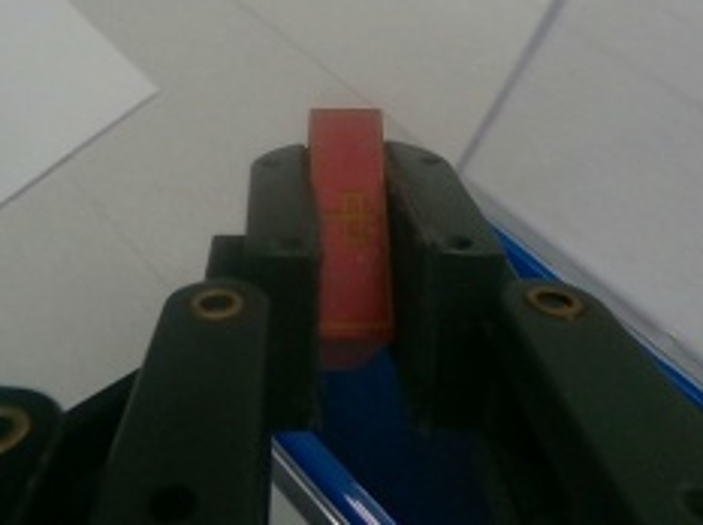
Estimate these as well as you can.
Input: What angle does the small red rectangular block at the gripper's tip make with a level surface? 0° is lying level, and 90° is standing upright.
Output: 4°.
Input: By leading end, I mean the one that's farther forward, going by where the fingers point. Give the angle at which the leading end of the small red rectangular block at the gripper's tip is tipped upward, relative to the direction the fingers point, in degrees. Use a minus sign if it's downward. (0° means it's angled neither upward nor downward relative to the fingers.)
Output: 45
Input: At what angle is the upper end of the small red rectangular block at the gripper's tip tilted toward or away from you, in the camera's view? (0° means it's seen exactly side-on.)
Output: Away by 21°.
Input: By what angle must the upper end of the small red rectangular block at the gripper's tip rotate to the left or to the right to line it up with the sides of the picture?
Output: Turn it right by 4°.
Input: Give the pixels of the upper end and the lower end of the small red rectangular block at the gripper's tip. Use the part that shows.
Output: (344, 108) and (362, 369)
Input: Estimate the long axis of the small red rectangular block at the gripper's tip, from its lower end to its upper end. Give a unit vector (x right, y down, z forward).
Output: x=-0.05, y=-0.95, z=0.31
